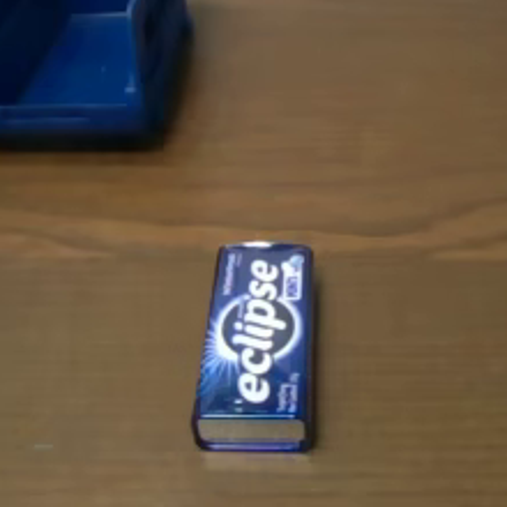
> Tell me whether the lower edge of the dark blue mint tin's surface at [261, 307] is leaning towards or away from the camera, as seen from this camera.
Towards
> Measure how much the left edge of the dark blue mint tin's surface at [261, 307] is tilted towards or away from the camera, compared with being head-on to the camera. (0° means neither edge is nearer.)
4° away
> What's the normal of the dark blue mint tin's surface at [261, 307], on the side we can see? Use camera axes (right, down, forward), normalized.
[-0.06, -0.66, -0.75]
